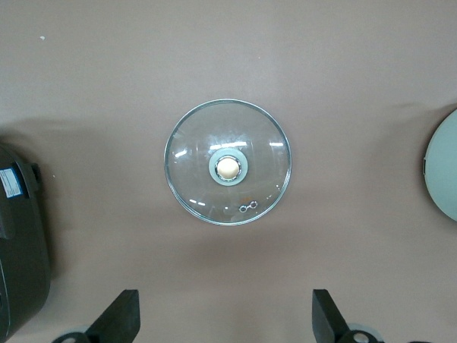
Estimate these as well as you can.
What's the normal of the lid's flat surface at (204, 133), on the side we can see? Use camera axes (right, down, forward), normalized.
x=-0.03, y=0.11, z=-0.99
